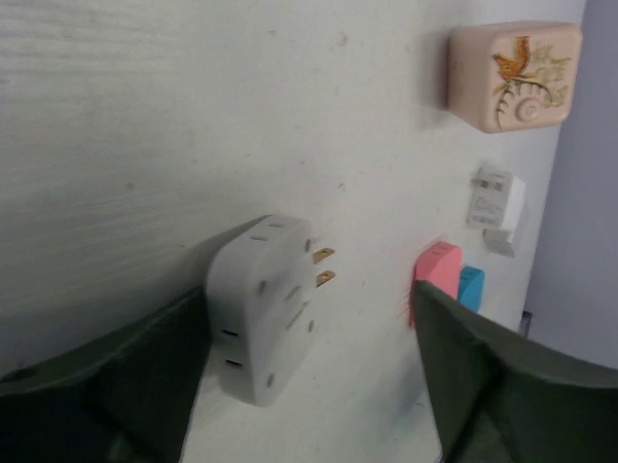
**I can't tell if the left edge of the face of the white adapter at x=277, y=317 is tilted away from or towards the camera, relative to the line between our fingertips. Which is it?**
Towards

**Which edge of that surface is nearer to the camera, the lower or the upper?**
Upper

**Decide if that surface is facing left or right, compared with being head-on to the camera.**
Right

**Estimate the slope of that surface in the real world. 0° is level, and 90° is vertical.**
15 degrees

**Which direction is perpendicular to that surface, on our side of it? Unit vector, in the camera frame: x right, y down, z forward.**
[0.89, 0.13, -0.43]

